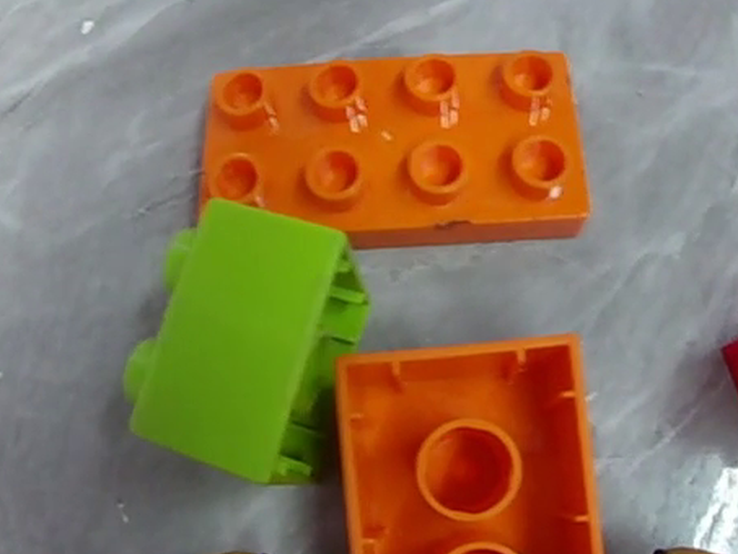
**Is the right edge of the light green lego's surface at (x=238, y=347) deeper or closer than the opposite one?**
Closer

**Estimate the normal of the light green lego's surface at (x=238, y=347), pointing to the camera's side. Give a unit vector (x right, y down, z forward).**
x=-0.11, y=-0.25, z=-0.96

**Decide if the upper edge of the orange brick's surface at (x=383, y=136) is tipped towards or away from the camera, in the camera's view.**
Away from the camera

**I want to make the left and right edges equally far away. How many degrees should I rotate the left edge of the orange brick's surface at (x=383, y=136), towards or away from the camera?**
Turn it towards the camera by 5°

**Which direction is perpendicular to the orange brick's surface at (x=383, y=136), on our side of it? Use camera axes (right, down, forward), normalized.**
x=-0.10, y=-0.26, z=-0.96

